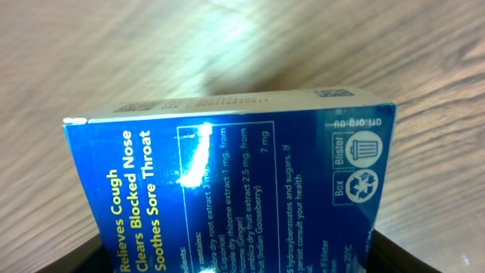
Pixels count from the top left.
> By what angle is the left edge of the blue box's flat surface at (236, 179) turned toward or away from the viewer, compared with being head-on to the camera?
Away by 2°.
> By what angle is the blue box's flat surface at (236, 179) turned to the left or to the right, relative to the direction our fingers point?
0°.
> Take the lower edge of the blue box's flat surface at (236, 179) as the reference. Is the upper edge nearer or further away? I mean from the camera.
Nearer.
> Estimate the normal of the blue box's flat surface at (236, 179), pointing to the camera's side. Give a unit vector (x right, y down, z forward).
[-0.01, 0.23, -0.97]
